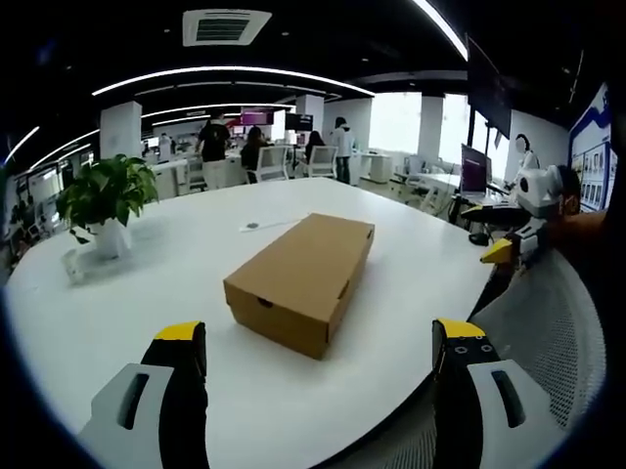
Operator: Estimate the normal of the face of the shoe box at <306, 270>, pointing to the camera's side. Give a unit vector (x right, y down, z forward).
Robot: x=0.02, y=-0.89, z=-0.45
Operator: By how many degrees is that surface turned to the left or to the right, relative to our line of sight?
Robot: 1° right
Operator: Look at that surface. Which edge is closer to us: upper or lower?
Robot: lower
